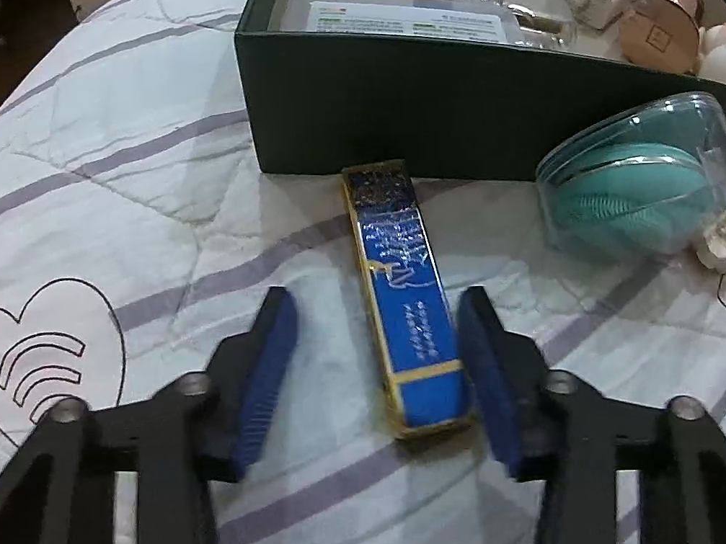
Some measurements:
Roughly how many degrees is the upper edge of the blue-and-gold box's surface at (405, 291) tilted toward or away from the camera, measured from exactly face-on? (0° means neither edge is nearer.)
away from the camera by 23 degrees
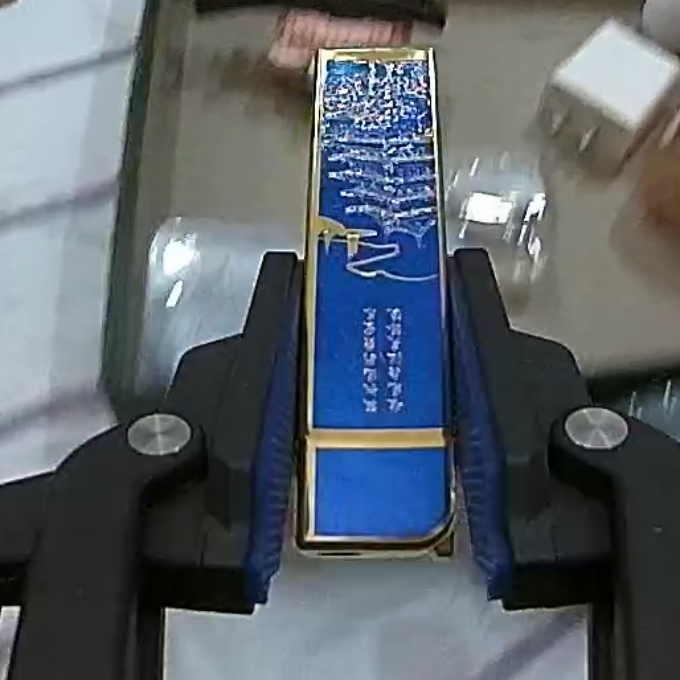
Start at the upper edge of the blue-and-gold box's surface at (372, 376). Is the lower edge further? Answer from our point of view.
no
